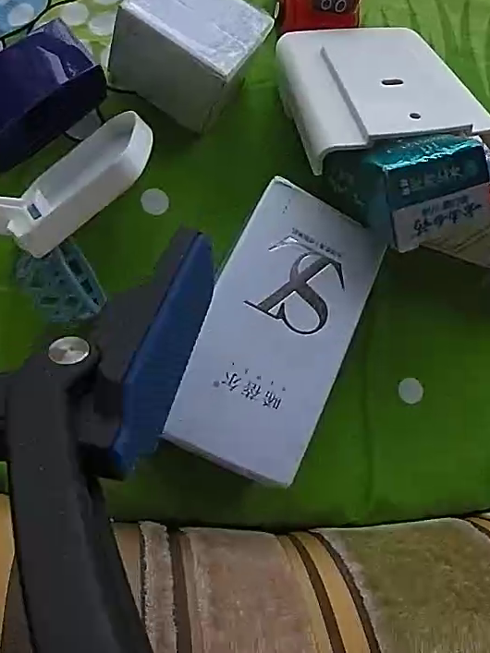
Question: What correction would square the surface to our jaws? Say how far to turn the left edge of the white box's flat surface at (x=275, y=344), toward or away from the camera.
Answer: Turn it away from the camera by 21 degrees

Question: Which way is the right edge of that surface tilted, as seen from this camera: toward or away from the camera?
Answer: Away

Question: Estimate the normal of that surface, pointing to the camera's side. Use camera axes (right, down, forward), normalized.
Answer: (0.21, -0.15, -0.97)

